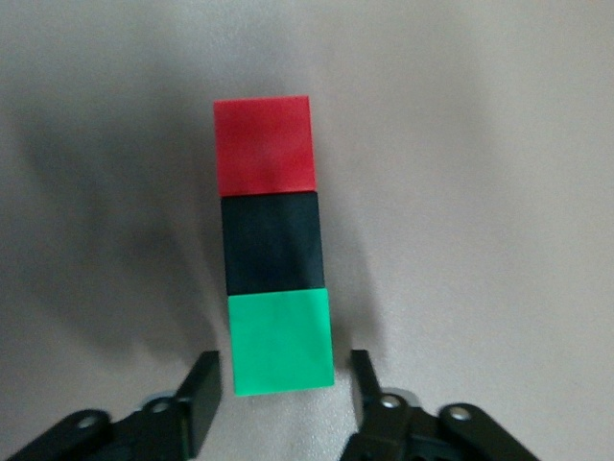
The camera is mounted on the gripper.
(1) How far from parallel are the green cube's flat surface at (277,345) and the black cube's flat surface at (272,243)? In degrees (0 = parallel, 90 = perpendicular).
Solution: 1 deg
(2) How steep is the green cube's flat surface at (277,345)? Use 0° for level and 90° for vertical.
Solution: 1 deg
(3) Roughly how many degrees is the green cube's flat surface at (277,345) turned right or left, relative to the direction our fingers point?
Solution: Right by 4 deg
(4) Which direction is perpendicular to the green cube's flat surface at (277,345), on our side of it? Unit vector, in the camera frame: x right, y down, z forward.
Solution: x=0.06, y=-0.05, z=-1.00
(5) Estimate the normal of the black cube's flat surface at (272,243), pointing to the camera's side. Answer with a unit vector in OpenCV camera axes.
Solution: x=0.07, y=-0.03, z=-1.00
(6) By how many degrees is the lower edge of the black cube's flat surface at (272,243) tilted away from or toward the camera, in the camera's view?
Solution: 0 deg
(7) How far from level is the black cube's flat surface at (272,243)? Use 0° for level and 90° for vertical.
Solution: 2 deg
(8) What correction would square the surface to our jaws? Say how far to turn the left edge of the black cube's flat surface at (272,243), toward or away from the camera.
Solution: Turn it away from the camera by 4 deg
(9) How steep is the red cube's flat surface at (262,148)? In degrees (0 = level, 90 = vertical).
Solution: 1 deg
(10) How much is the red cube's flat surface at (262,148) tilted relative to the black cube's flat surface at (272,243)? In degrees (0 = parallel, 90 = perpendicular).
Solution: 0 deg
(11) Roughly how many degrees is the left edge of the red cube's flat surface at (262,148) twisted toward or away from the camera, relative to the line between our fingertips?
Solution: Toward by 4 deg
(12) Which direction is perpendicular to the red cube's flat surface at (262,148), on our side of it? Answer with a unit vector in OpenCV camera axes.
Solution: x=0.07, y=-0.04, z=-1.00
